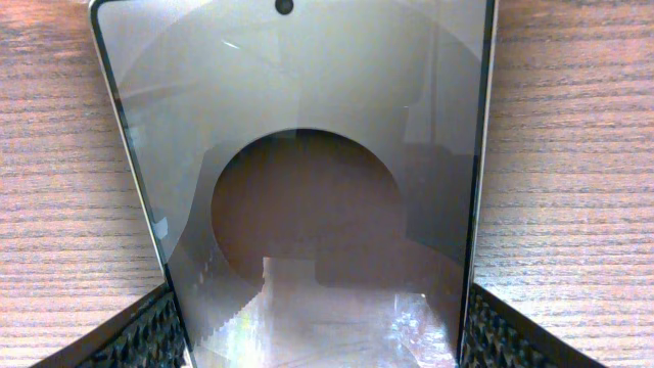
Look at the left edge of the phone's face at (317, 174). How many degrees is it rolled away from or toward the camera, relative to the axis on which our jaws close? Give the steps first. Normal (right, down, forward): (-0.01, 0.34, -0.94)
Line between the fingertips: (1.00, 0.01, -0.01)
Result: 0 degrees
